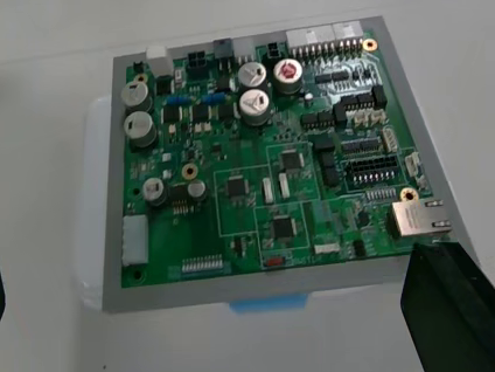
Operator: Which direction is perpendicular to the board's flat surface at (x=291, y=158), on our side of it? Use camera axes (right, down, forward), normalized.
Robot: [-0.08, -0.28, -0.96]
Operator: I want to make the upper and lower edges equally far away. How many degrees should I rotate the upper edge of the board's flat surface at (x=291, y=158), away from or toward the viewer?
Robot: Turn it toward the viewer by 20°
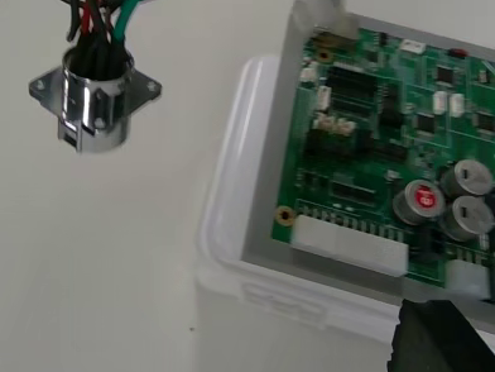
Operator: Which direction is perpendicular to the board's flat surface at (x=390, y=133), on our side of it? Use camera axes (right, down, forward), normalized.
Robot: [0.18, -0.34, -0.92]
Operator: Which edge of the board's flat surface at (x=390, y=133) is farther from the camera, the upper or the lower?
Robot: Upper
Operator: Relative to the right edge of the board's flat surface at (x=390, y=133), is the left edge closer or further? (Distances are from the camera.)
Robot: Closer
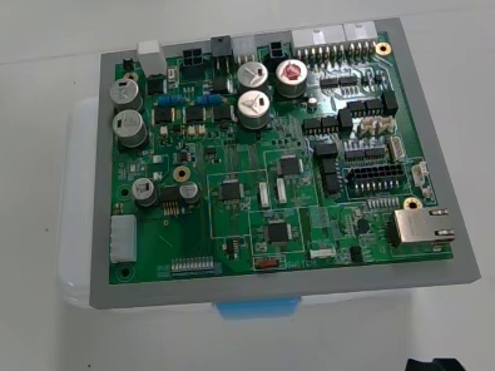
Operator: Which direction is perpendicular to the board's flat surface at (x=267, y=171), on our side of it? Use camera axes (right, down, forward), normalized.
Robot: [-0.04, -0.34, -0.94]
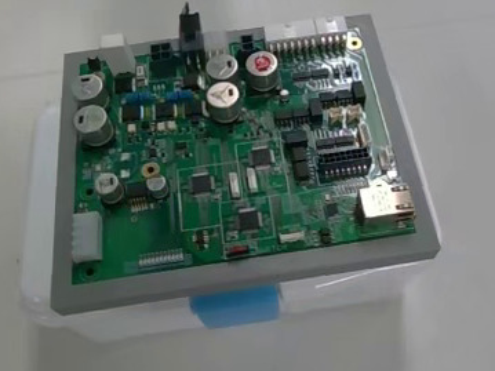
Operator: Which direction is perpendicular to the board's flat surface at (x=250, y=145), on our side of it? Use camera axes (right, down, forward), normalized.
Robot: [-0.10, -0.45, -0.89]
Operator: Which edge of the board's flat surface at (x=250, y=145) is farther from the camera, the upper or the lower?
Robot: Upper
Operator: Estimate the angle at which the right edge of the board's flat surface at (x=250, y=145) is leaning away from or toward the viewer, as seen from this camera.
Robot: Toward by 6°
